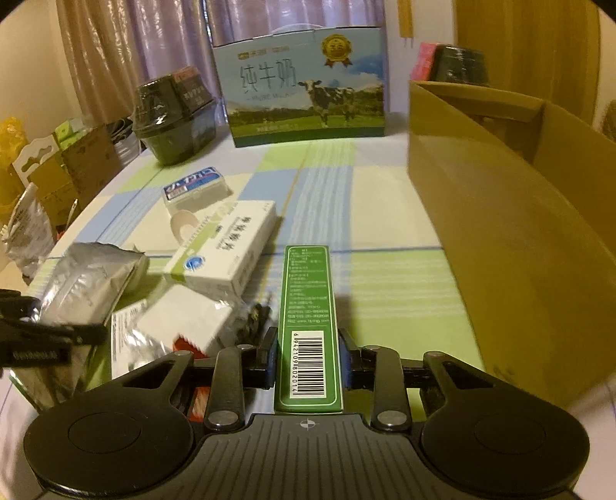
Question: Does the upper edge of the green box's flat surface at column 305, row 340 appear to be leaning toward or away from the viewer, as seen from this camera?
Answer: away

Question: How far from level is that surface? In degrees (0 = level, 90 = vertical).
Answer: 4°

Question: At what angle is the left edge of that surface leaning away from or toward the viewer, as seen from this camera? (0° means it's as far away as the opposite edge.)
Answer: away by 4°

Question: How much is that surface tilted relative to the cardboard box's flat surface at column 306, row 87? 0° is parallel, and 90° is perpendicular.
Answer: 88°

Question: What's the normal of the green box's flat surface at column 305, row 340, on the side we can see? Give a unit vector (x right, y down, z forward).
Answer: (-0.06, -0.75, -0.66)

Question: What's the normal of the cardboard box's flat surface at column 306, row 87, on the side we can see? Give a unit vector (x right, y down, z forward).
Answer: (-0.08, 0.68, -0.73)

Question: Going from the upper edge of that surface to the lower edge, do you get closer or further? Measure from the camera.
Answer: further

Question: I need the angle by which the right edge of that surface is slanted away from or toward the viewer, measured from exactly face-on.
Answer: toward by 5°

